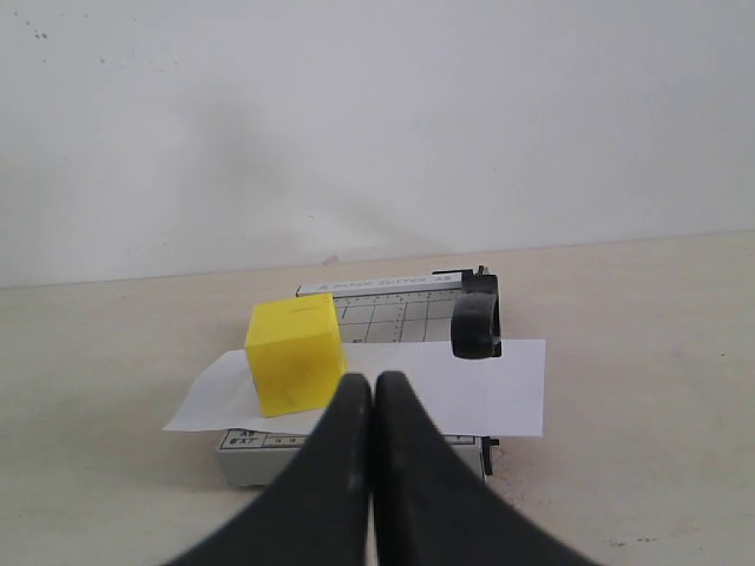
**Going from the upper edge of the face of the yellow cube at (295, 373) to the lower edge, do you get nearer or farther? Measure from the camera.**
farther

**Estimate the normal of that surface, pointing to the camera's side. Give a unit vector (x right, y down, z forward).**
x=0.09, y=0.45, z=-0.89

